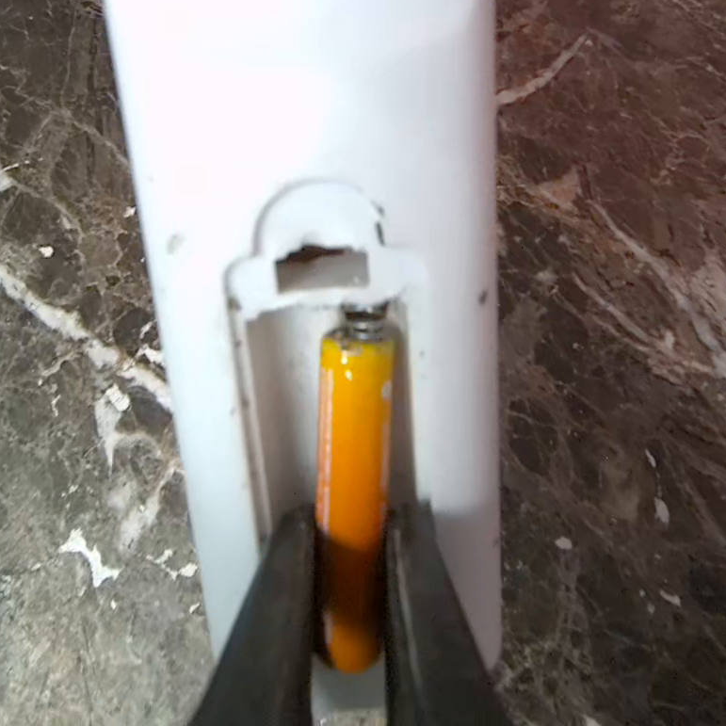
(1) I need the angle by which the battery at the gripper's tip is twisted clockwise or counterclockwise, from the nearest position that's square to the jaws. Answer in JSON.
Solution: {"direction": "CW", "degrees": 2}
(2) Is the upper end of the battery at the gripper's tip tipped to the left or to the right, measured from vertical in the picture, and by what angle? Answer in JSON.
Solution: {"direction": "right", "degrees": 2}
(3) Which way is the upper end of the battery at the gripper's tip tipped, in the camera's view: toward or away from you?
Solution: toward
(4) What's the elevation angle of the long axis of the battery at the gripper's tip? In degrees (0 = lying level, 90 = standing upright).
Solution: 33 deg
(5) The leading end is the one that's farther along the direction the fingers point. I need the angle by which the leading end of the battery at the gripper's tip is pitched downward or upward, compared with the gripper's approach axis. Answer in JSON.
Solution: {"direction": "up", "degrees": 73}
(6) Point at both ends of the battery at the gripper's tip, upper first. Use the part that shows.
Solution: <358, 303> and <345, 671>
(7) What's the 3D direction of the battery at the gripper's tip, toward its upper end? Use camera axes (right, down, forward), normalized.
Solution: (0.04, -0.91, -0.41)
